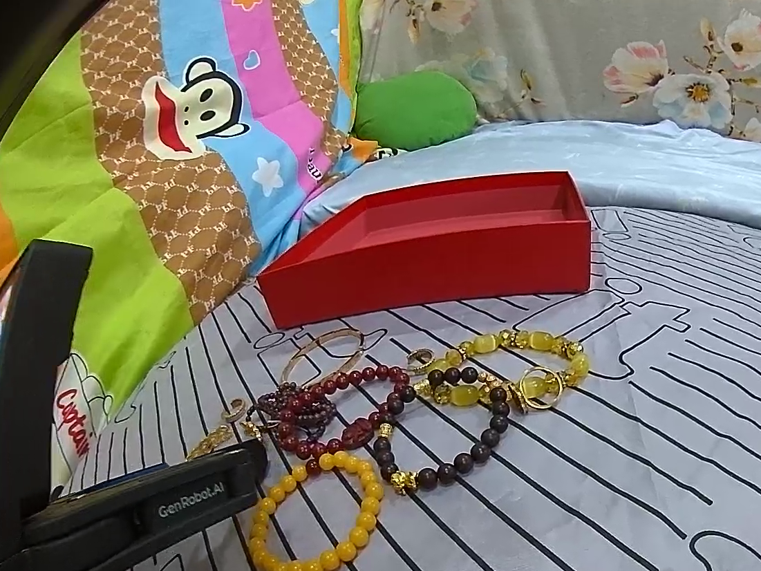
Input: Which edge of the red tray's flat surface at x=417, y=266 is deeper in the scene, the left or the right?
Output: the left edge
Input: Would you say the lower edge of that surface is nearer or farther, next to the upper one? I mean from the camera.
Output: farther
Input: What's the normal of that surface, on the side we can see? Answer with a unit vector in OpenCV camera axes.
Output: x=-0.27, y=0.45, z=-0.85
